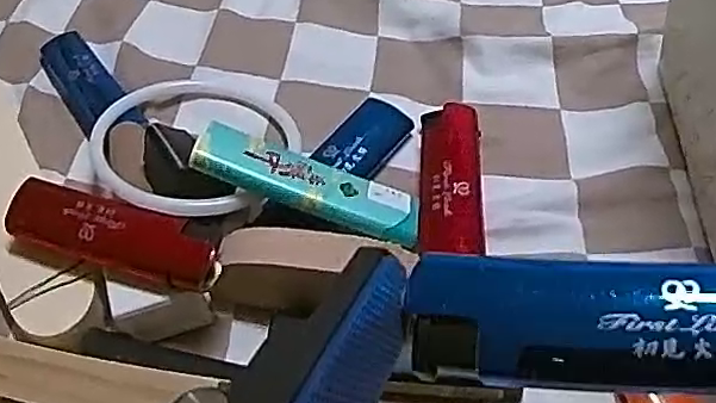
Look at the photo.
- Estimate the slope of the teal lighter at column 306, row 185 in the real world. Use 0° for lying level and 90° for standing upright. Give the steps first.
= Ends: right column 419, row 229; left column 195, row 137
Axis, left to right (right, down, forward): (0.93, 0.35, 0.09)
Up: (-0.07, -0.62, -0.78)
Result: 21°
